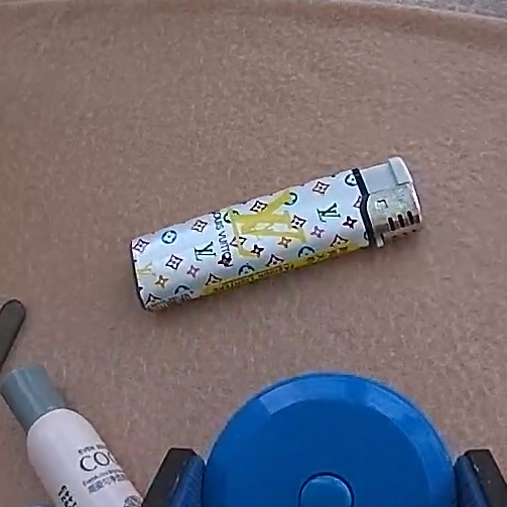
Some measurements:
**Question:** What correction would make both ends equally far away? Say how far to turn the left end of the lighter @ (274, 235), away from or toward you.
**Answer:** Turn it 2° toward me.

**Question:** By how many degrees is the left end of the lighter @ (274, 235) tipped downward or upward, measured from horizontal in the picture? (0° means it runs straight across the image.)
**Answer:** 17° down.

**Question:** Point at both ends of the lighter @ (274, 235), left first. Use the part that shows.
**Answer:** (133, 281) and (416, 192)

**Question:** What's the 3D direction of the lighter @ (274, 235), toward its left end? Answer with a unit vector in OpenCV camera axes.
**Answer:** x=-0.95, y=0.30, z=0.07

